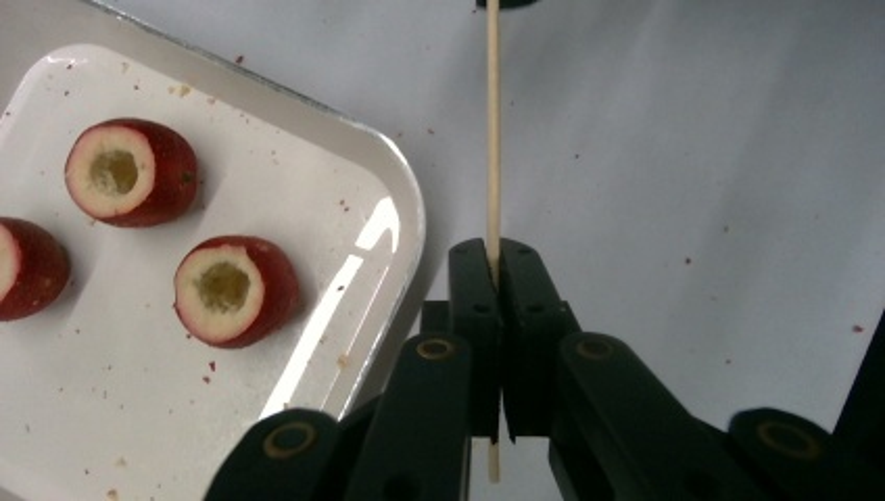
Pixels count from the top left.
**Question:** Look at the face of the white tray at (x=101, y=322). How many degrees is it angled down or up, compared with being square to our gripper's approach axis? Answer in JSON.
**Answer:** {"direction": "up", "degrees": 21}

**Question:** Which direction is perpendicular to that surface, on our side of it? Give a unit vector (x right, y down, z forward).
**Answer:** x=-0.04, y=-0.06, z=-1.00

